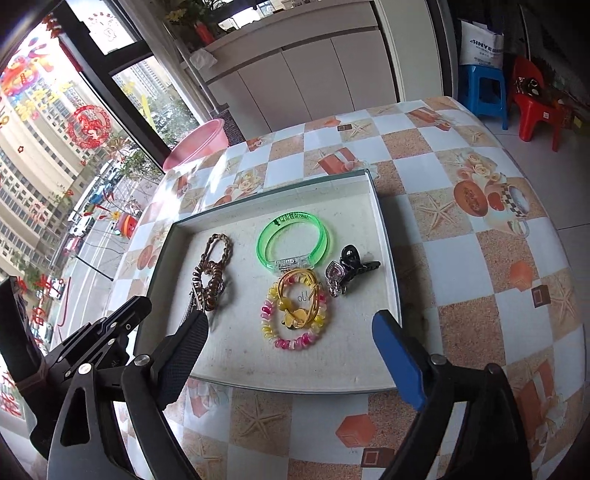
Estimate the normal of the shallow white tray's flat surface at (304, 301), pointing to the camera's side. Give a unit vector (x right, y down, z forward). (-0.35, -0.55, -0.76)
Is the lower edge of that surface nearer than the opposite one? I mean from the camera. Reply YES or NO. YES
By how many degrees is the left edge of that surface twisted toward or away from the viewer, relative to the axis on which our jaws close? 22° away.
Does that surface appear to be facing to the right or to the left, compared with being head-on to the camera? Left.
